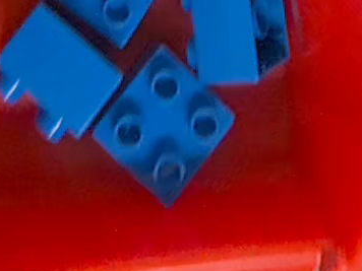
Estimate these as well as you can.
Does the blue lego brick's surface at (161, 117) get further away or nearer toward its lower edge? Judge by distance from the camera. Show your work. Normal (right, down, forward): (0.11, 0.25, -0.96)
Result: Further away
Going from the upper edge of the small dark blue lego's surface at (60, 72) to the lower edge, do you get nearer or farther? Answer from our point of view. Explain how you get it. Normal (right, down, forward): (0.20, 0.25, -0.95)
Result: Farther
